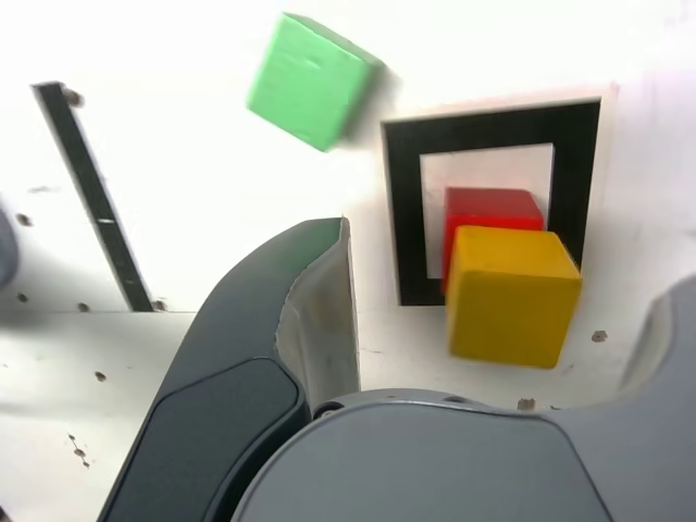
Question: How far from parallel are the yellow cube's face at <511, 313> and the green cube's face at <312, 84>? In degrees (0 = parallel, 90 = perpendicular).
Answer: 3 deg

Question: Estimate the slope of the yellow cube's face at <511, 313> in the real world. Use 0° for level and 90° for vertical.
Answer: 2 deg

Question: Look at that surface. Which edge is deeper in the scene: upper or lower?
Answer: lower

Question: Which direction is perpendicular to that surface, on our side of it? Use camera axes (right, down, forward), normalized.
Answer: [-0.21, 0.45, -0.87]

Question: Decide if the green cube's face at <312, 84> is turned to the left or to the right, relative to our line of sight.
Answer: left

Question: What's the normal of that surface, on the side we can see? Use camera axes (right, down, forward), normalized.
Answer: [-0.16, 0.44, -0.89]

